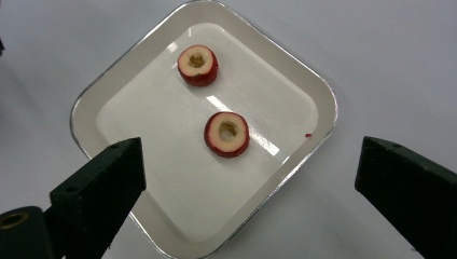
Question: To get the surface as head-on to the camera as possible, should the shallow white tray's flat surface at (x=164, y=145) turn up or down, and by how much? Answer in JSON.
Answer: {"turn": "down", "degrees": 13}

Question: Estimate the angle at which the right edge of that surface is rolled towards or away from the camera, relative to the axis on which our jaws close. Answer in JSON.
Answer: {"direction": "towards", "degrees": 8}

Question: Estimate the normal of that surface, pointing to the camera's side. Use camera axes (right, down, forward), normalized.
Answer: [-0.14, -0.27, -0.95]

